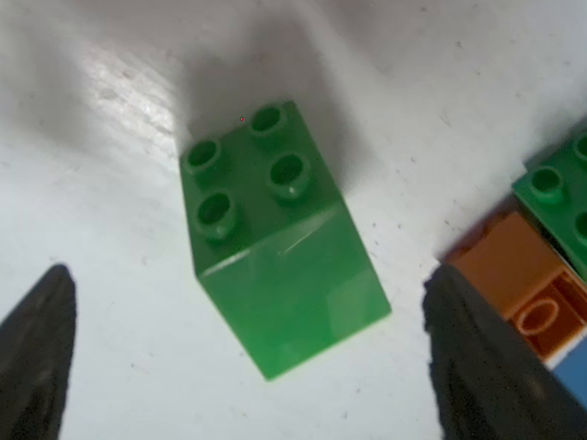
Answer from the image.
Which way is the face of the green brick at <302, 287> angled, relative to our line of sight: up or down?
Down
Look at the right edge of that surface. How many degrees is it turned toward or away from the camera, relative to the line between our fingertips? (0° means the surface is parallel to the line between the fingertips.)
Away from the camera by 12°
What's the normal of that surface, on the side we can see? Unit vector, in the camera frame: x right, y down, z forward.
(0.29, 0.69, -0.67)
